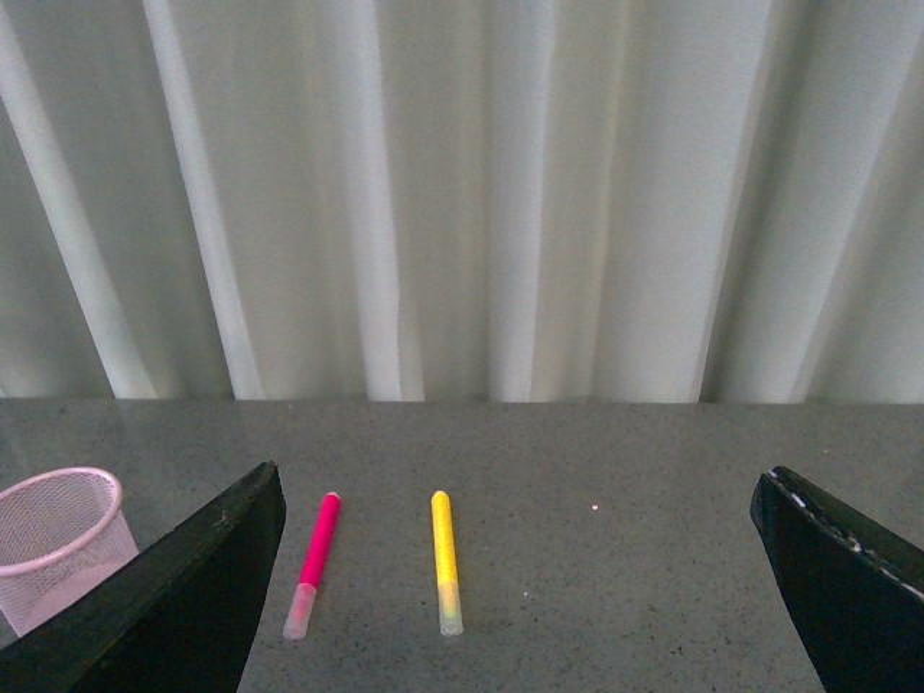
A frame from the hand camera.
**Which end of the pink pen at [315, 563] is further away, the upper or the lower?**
The upper end.

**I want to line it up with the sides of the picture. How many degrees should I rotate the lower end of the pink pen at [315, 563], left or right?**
Turn it right by 16°.

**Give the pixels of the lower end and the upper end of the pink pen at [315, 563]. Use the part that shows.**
[292, 639] and [335, 493]

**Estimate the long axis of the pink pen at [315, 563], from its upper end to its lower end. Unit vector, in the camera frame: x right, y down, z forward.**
(-0.03, 0.52, -0.85)

